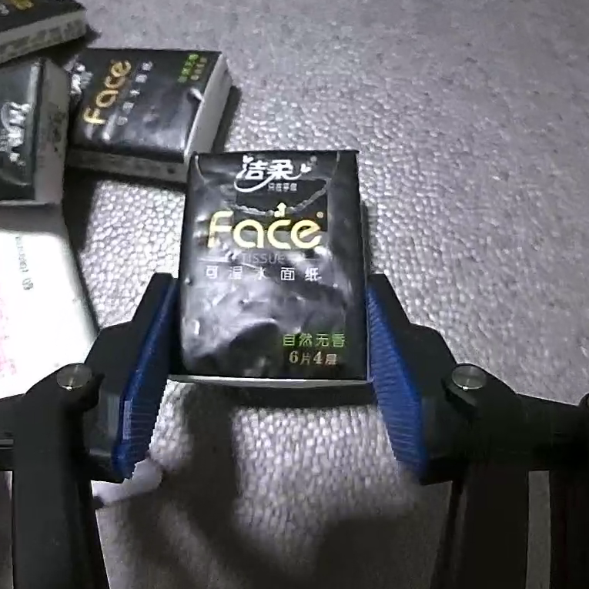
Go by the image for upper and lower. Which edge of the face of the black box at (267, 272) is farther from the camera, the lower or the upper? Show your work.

Normal (right, down, forward): (-0.07, -0.21, -0.98)
Result: The upper edge

